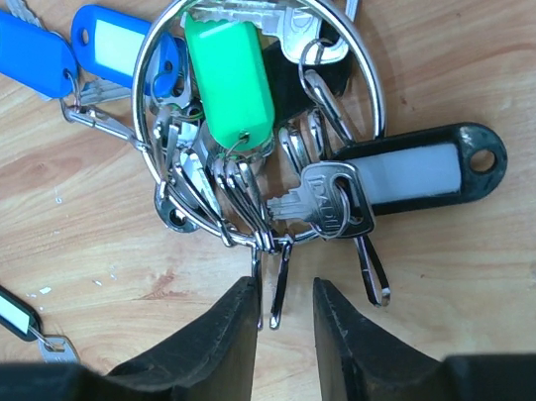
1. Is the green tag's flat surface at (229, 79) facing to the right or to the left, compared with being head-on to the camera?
left
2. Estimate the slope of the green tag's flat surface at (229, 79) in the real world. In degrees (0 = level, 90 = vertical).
12 deg
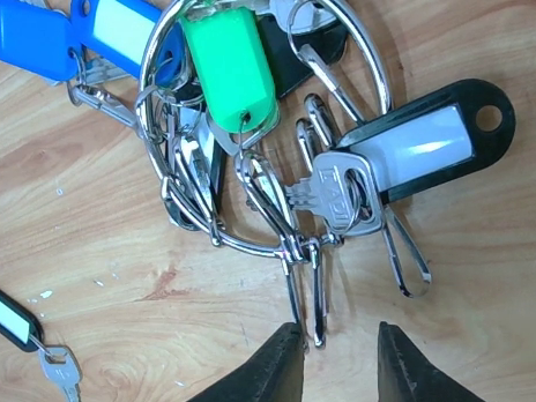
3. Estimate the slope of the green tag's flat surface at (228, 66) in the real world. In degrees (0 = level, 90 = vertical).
19 deg
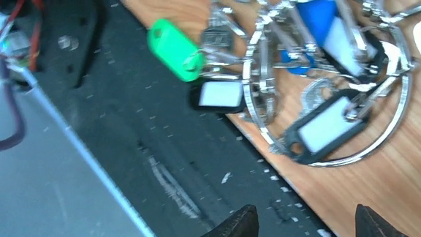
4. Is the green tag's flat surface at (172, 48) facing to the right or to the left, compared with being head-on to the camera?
left
